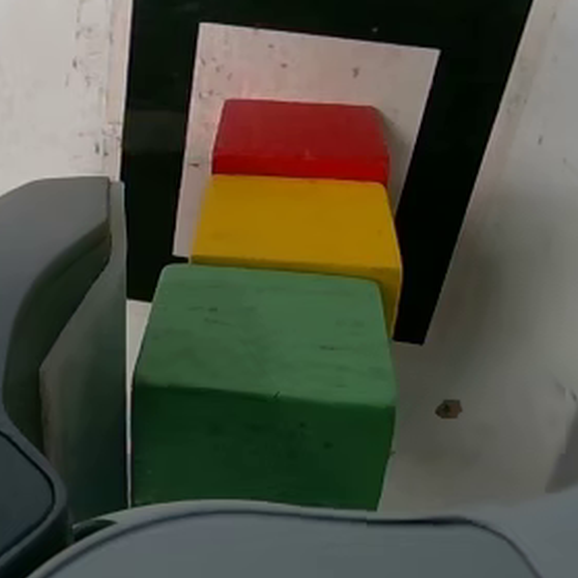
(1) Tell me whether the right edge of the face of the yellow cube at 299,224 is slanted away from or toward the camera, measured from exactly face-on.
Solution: Away
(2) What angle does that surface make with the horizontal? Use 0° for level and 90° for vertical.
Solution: 90°
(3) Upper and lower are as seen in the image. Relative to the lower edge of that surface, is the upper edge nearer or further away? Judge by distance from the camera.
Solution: Further away
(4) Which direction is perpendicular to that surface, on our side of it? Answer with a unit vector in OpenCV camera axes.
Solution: x=0.08, y=-0.86, z=-0.50
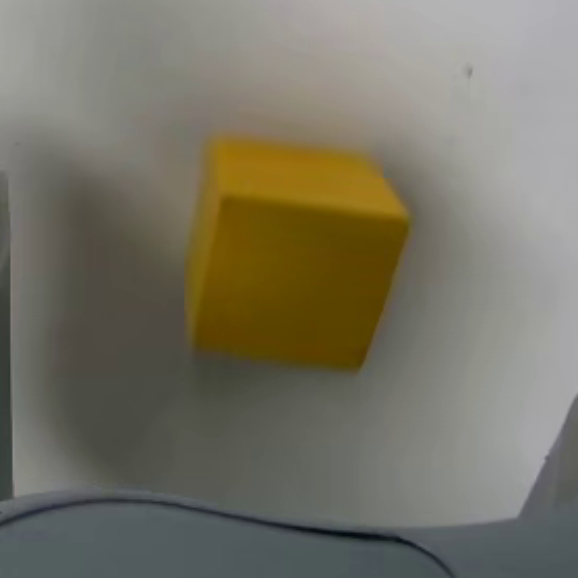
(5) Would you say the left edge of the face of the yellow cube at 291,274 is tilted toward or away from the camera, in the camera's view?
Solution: Toward
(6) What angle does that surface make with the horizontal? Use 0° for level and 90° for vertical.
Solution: 1°
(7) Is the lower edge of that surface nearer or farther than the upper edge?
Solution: Farther
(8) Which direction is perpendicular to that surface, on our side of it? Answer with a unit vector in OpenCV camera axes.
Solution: x=0.13, y=0.46, z=-0.88
